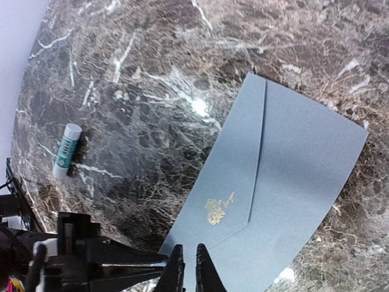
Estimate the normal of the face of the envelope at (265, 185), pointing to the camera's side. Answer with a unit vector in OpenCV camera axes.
[-0.45, -0.02, -0.89]
